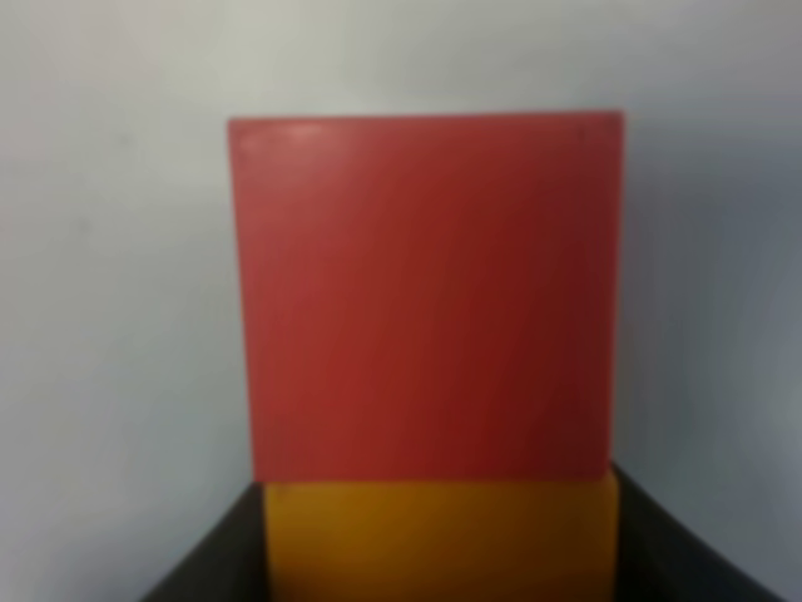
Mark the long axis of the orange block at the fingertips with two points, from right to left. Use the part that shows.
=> (622, 537) and (263, 546)
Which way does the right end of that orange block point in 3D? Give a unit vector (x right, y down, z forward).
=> x=1.00, y=-0.03, z=-0.03
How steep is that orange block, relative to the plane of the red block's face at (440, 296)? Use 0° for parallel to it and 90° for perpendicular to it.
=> 1 degree
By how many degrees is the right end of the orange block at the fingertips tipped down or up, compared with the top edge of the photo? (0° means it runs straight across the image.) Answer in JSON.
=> {"direction": "up", "degrees": 1}
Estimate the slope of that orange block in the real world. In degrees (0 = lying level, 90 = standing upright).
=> 1 degree
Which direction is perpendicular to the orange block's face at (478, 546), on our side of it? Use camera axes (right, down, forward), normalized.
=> x=0.00, y=0.25, z=-0.97
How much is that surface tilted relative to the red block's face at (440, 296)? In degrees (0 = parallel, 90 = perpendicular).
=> 4 degrees
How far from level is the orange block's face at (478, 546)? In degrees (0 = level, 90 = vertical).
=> 2 degrees
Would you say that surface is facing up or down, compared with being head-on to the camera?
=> down
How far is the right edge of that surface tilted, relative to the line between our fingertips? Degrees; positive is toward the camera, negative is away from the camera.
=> 2
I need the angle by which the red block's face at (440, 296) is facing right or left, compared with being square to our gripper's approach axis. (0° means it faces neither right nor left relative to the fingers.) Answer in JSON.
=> {"direction": "left", "degrees": 2}
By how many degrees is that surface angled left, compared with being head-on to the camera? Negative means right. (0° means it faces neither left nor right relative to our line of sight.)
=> -3
